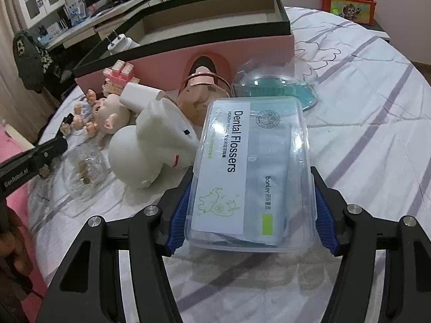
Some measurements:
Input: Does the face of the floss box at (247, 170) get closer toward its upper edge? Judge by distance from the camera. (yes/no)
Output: no
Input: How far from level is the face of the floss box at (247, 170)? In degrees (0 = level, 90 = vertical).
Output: 4 deg
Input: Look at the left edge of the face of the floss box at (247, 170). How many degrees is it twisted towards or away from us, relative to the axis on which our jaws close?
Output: away from us by 4 deg
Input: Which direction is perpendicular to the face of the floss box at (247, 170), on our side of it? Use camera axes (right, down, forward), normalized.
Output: [-0.21, -0.47, -0.86]
